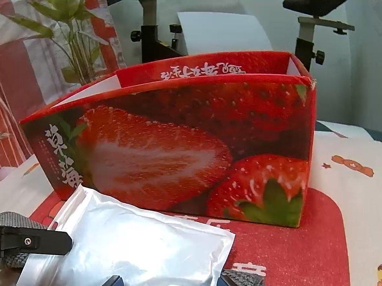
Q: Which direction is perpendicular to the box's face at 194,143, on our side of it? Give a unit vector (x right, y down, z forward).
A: (-0.33, 0.45, -0.83)
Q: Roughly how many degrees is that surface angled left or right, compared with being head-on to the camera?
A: 21 degrees left
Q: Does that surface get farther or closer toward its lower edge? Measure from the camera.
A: farther
